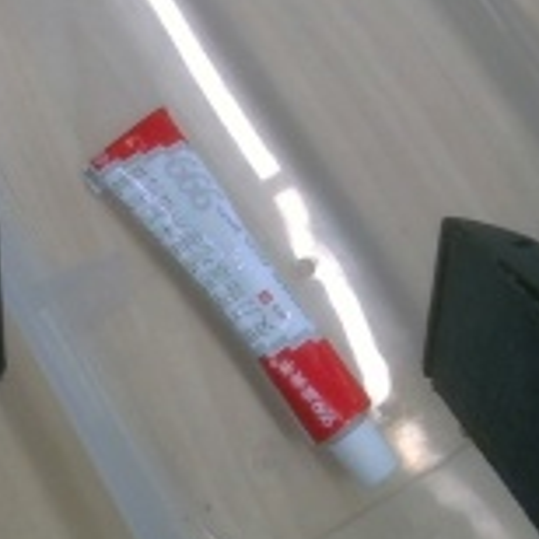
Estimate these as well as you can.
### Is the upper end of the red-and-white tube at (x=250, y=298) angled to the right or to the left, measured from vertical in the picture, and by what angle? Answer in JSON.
{"direction": "left", "degrees": 38}

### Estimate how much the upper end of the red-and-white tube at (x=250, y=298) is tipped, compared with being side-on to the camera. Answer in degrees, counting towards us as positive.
-4

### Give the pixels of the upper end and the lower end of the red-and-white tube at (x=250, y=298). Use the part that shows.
(x=121, y=135) and (x=390, y=475)

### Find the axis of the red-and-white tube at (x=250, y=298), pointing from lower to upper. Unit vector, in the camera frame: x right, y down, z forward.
[-0.62, -0.78, 0.09]

